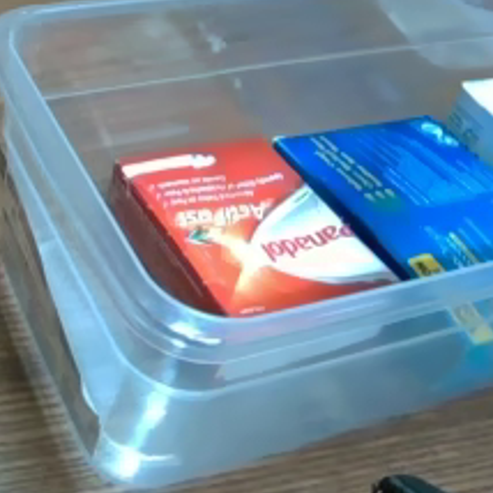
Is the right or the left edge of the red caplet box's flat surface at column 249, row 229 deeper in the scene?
Right
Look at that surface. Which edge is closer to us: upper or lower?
Lower
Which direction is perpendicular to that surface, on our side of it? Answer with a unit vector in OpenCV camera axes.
(0.31, -0.69, -0.66)
